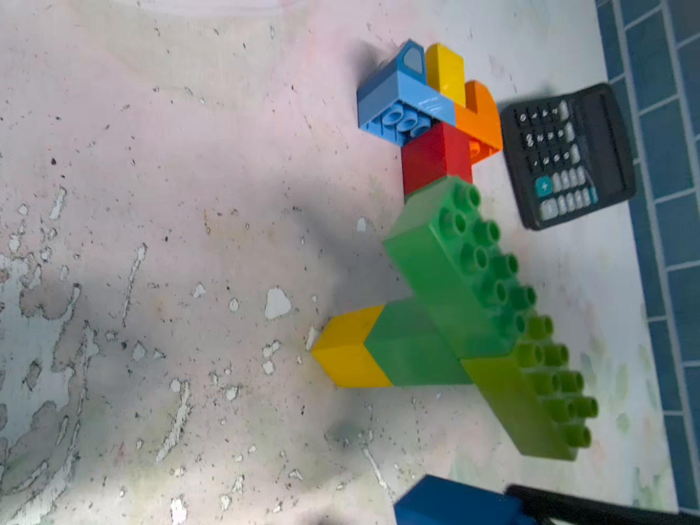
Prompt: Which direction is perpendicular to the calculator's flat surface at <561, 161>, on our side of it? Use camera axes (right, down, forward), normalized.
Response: [0.66, -0.23, -0.72]

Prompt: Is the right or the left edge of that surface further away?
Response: right

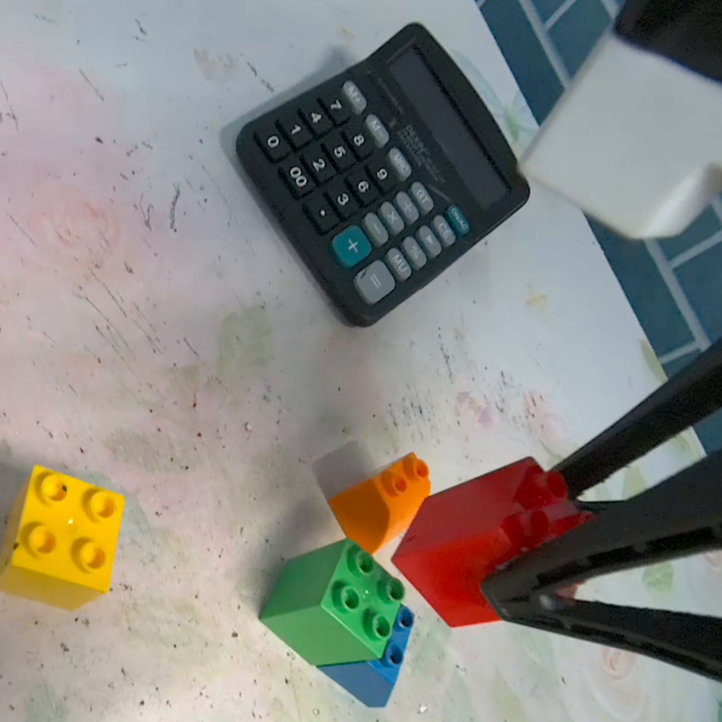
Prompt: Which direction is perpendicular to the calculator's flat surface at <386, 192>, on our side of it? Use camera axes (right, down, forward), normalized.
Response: [0.58, -0.39, -0.71]

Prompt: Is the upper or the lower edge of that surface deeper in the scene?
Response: upper

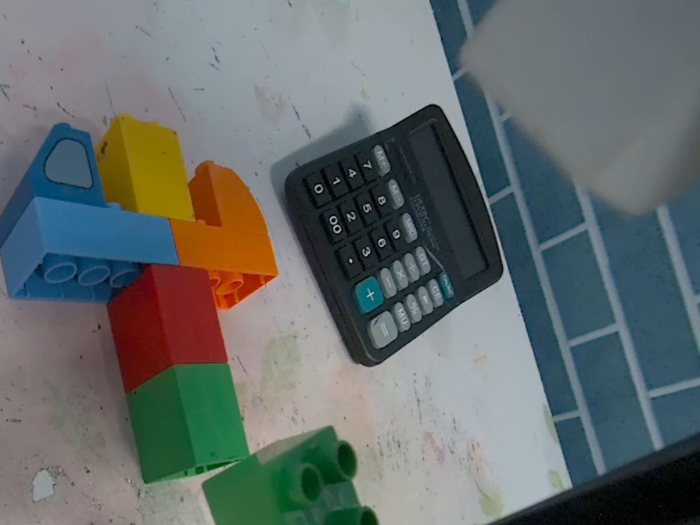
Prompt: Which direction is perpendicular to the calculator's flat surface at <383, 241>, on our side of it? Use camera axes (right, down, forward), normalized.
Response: [0.74, -0.38, -0.56]

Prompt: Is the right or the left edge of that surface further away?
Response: right

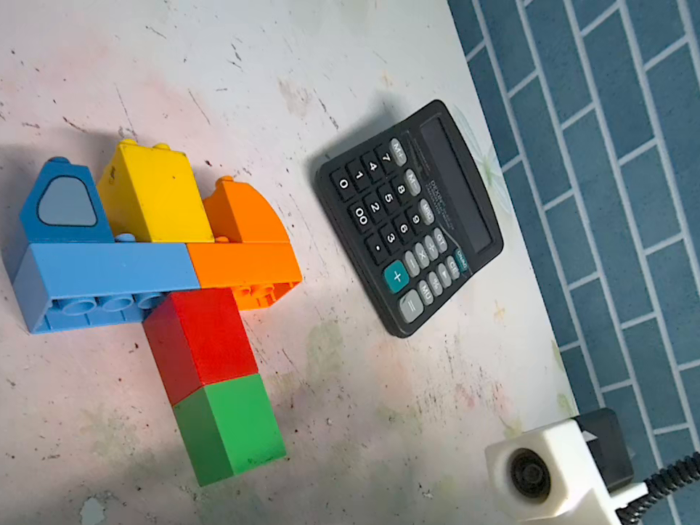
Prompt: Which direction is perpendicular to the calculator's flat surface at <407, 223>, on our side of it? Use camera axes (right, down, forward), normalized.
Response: [0.61, -0.38, -0.70]

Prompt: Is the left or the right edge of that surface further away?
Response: right

